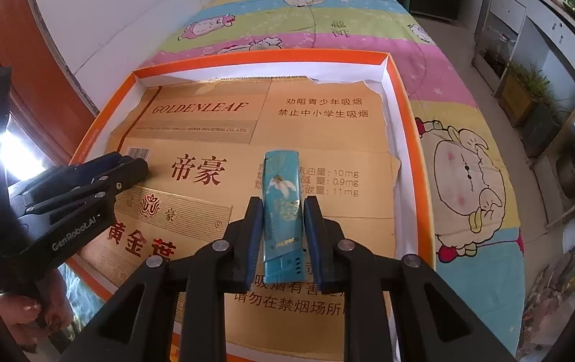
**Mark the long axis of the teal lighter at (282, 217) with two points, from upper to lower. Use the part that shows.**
(278, 150) and (286, 282)

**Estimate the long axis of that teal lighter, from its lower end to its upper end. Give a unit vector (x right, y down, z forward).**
(-0.07, -0.91, 0.42)

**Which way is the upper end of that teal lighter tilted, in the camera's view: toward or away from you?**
away

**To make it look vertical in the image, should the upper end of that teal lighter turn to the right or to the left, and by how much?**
turn it 4° right

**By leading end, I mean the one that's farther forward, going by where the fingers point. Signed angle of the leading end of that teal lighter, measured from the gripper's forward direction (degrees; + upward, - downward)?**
41

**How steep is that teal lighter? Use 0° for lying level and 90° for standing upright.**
3°

